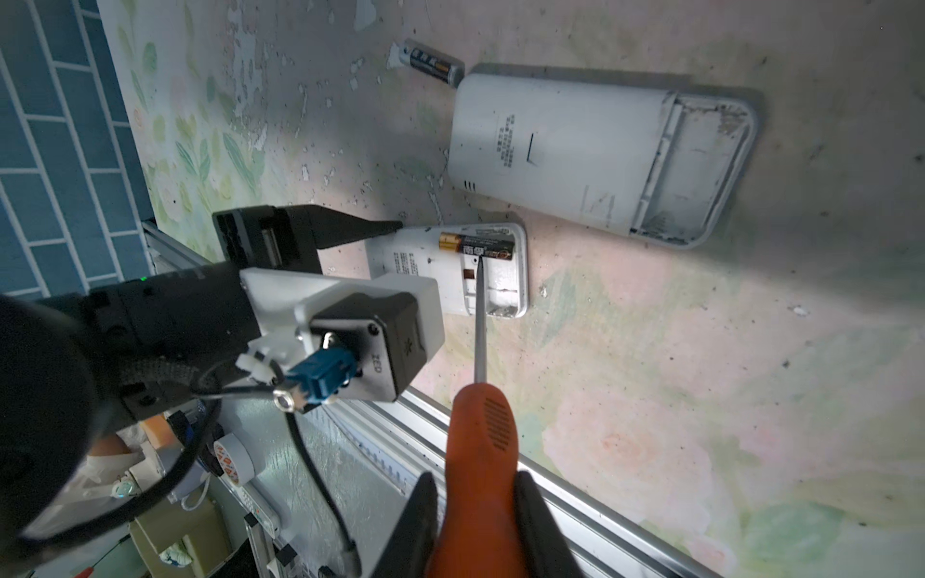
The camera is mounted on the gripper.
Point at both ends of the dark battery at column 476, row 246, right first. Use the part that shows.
column 513, row 251 and column 439, row 241
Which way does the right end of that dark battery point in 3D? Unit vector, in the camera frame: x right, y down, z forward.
[0.89, 0.16, -0.42]
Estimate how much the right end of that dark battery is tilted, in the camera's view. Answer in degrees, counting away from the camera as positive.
-24
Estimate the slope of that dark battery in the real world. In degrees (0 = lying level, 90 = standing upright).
6 degrees
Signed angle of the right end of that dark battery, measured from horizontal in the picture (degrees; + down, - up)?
8
